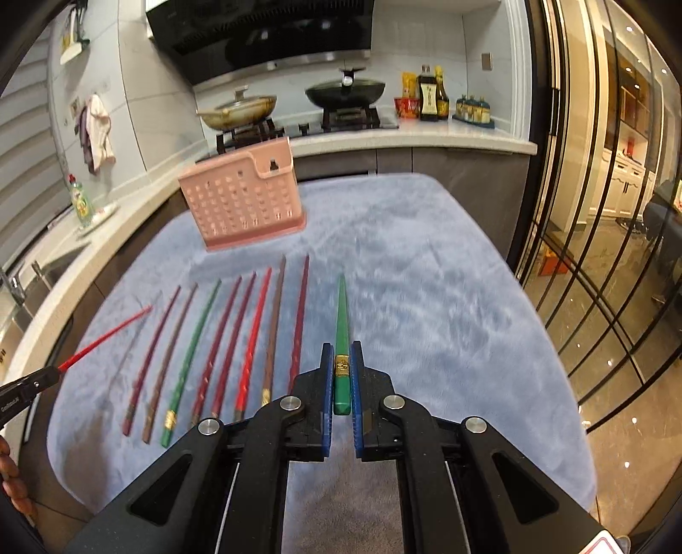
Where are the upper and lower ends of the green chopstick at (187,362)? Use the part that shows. (219,279) and (164,447)
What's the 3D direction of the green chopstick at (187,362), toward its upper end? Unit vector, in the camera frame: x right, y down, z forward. [-0.04, -0.63, 0.77]
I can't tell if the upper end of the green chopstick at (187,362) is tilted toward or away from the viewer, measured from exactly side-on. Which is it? Away.
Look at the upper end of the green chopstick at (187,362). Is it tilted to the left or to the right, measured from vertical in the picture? Right.
